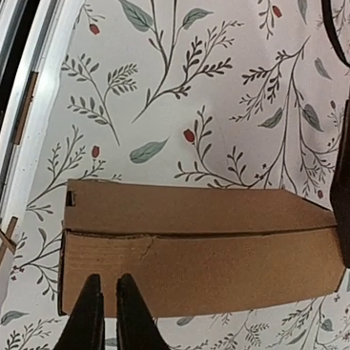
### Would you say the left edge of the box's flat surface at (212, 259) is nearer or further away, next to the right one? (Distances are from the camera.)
Nearer

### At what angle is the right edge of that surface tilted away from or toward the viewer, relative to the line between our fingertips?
Away by 7 degrees

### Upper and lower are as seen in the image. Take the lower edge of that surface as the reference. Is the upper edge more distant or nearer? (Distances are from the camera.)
Nearer

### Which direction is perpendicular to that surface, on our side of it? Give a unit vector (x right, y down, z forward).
x=0.31, y=0.26, z=-0.91

